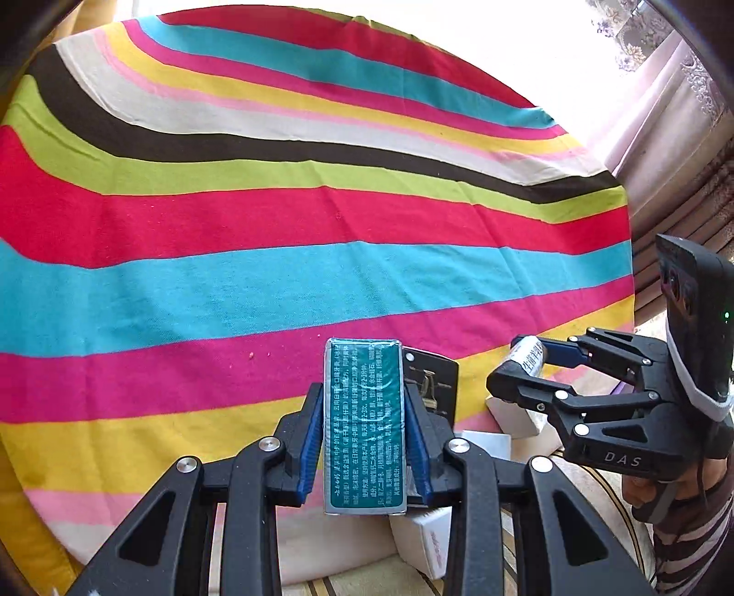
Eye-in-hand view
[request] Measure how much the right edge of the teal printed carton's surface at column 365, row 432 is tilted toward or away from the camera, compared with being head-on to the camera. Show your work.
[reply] Normal (right, down, forward): x=0.08, y=-0.48, z=-0.87
Result: 4° away
